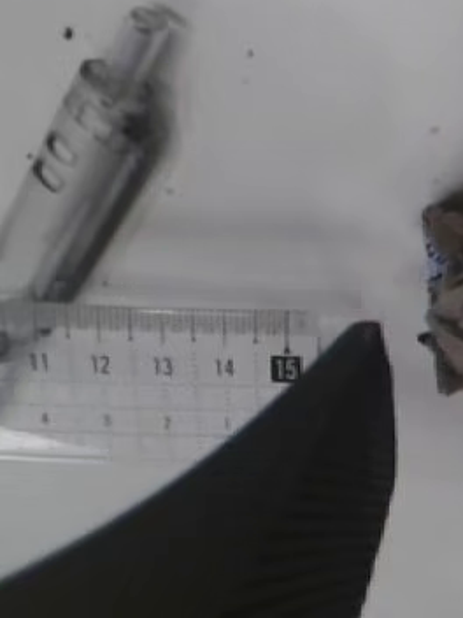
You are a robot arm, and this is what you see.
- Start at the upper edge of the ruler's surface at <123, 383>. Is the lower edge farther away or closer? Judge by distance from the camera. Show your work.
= Normal (right, down, forward): (-0.31, 0.48, -0.82)
Result: farther away
